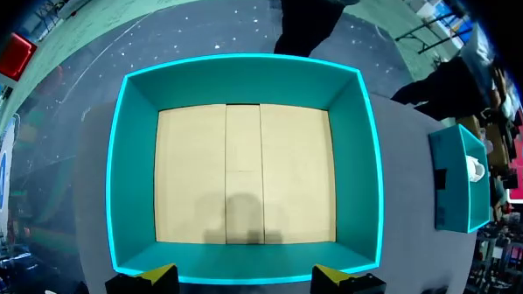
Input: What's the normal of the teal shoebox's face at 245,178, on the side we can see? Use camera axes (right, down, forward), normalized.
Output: [0.08, -0.28, -0.96]
